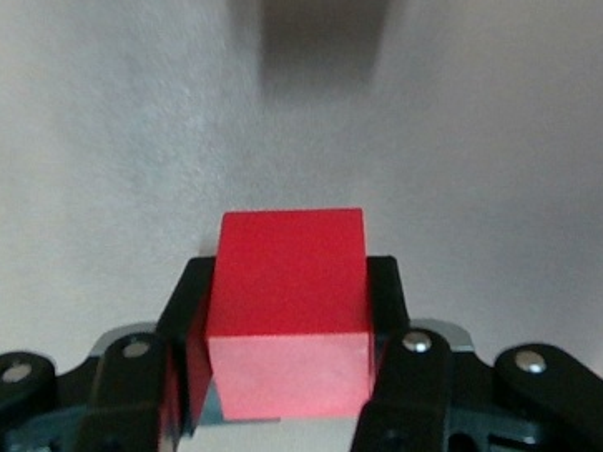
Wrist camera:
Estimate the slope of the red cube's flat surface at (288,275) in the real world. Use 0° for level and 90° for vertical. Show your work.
Normal (right, down, forward): x=-0.06, y=-0.68, z=-0.73
Up: x=0.07, y=0.72, z=-0.69
Result: 90 degrees.
